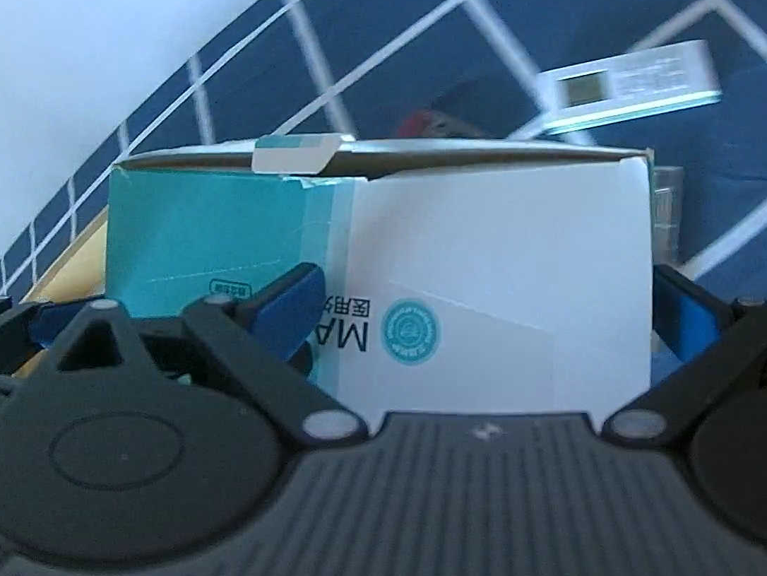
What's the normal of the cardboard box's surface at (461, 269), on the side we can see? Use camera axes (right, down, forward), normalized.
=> (-0.42, 0.00, -0.91)
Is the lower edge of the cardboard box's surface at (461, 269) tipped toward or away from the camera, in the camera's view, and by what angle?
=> 2 deg toward
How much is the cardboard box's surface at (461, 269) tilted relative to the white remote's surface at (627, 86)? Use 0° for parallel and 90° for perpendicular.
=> 9 deg
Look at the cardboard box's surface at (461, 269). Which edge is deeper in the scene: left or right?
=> Left
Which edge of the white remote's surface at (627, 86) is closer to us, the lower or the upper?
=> Lower
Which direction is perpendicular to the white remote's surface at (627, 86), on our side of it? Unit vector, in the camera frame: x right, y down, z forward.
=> (-0.52, -0.10, -0.85)
